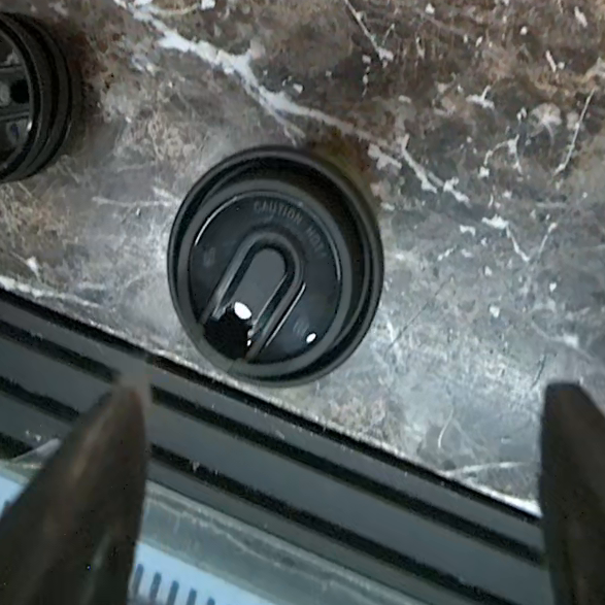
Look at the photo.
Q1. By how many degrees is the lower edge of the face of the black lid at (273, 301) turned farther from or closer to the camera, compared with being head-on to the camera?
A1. farther by 17 degrees

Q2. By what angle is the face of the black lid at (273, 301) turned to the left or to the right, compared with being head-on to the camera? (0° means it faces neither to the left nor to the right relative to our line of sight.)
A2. left by 8 degrees

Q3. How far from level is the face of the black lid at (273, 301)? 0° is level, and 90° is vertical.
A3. 6 degrees

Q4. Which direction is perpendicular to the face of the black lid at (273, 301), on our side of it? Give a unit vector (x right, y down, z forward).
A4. [-0.10, 0.29, -0.95]

